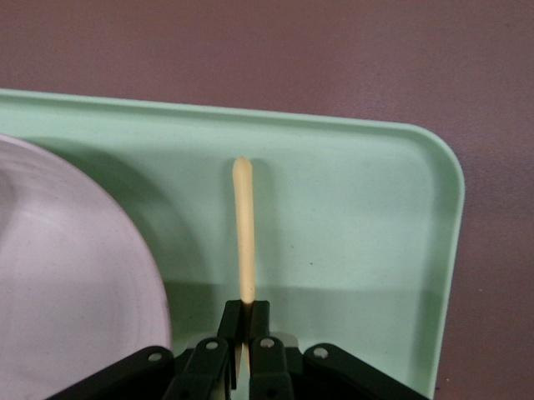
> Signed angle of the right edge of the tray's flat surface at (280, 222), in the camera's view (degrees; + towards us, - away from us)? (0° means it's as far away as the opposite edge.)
0
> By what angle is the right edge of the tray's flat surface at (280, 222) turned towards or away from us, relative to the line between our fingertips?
2 deg towards us.
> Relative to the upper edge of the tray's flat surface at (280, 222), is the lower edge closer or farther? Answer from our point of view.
Farther.
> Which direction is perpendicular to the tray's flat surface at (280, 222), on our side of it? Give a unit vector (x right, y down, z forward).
x=-0.04, y=0.10, z=-0.99
